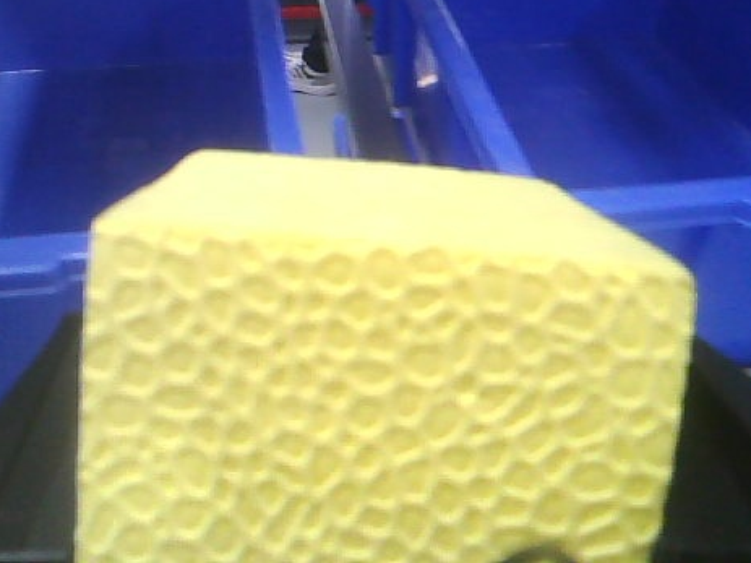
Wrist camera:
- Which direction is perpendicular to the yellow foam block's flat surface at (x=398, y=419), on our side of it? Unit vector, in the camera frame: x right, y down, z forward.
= [0.09, 0.33, -0.94]
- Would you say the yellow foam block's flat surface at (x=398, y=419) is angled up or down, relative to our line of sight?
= down
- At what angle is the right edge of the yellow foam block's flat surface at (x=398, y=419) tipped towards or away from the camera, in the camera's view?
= away from the camera by 7°
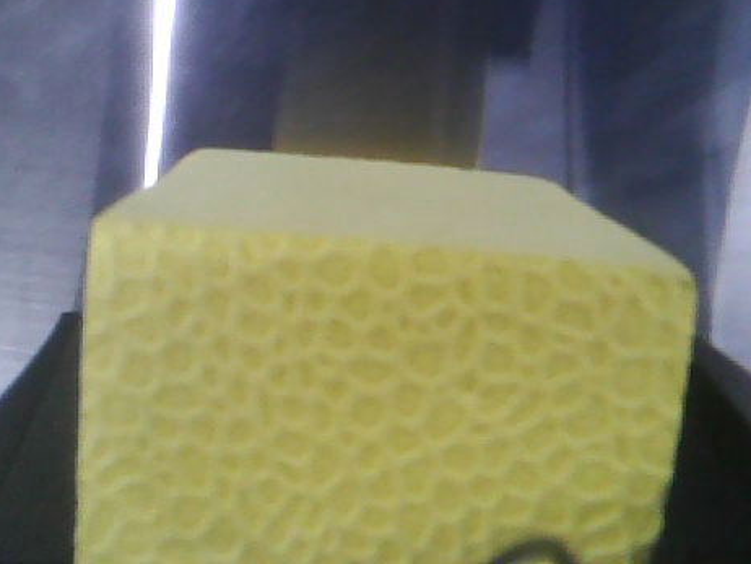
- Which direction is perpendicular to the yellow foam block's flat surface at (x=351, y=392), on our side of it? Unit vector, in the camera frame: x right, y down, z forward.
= [0.05, 0.23, -0.97]
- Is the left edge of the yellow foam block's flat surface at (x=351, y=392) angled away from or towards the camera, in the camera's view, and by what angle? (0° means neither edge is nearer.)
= towards the camera by 2°
